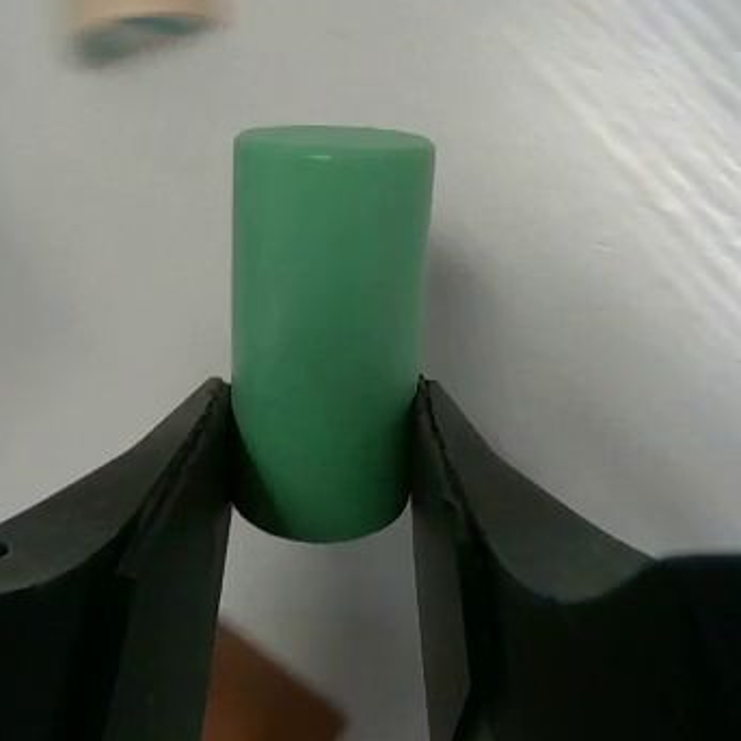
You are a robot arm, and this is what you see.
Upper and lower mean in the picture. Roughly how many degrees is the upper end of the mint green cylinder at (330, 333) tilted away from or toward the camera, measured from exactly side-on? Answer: Toward the camera by 20°.
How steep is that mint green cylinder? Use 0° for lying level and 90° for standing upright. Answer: 13°.
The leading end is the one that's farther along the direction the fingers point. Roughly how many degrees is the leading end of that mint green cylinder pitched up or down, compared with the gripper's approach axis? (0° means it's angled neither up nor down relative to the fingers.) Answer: Up by 56°.
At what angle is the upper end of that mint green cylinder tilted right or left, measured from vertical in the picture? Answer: Right by 2°.
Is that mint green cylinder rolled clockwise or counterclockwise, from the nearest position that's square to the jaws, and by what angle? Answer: Clockwise by 3°.
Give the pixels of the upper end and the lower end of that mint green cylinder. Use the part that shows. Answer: (338, 127) and (323, 541)
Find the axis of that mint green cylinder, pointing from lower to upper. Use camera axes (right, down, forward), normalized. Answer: [0.05, -0.93, -0.36]
